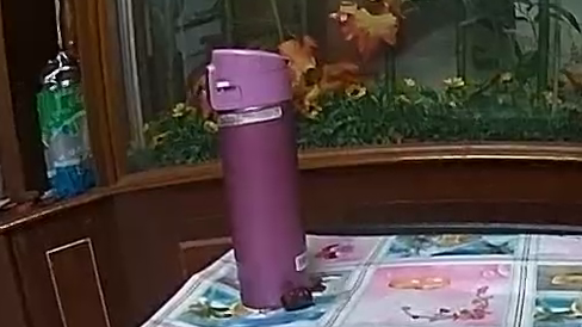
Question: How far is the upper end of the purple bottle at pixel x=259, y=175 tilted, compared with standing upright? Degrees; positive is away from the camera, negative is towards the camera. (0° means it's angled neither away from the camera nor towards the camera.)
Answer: -1

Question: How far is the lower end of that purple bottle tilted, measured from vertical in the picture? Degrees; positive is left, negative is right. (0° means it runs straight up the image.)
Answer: -6

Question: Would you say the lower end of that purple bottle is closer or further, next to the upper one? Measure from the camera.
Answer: Further.

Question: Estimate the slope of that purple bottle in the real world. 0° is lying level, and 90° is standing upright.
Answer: 89 degrees.

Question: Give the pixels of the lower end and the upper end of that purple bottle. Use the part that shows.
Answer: x=275, y=307 and x=248, y=44

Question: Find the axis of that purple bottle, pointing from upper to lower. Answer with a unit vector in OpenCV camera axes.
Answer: x=0.11, y=0.98, z=0.17

